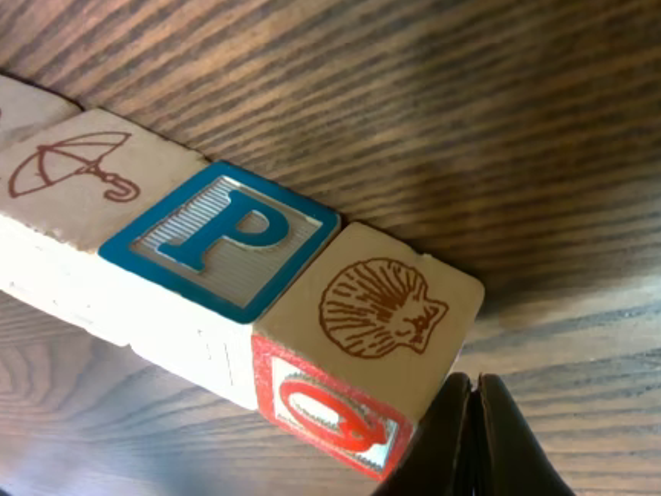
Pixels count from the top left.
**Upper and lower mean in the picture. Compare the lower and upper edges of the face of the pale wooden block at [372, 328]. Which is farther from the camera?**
The upper edge.

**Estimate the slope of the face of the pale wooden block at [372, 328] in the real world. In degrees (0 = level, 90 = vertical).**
84 degrees.

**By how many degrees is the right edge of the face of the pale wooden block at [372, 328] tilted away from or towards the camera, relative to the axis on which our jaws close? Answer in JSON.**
{"direction": "away", "degrees": 13}

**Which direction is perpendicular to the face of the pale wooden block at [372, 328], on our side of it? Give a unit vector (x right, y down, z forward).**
(0.02, -0.58, -0.81)

